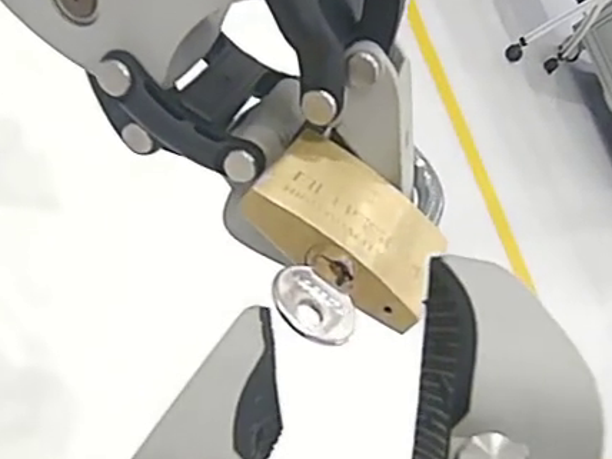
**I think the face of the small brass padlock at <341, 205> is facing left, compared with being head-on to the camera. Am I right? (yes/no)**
no

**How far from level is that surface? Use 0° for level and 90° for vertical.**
23°

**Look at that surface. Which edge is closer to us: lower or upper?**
lower

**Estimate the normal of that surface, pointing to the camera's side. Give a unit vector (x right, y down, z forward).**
[0.26, -0.44, -0.86]

